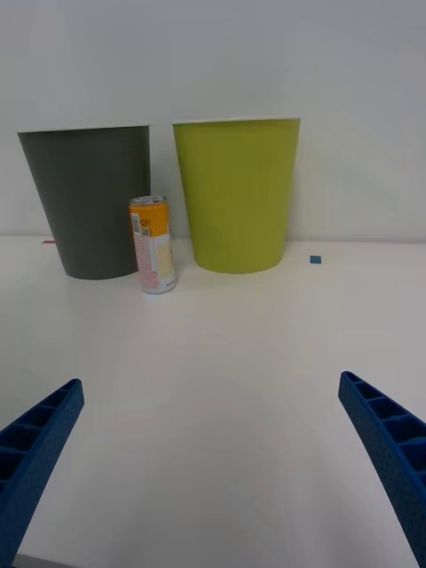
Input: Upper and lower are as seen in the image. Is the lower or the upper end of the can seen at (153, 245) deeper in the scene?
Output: Lower
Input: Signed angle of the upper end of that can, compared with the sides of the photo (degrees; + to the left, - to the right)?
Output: 8
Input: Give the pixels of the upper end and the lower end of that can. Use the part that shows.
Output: (146, 196) and (160, 294)
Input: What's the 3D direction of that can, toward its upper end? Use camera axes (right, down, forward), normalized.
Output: [-0.06, -0.90, -0.44]
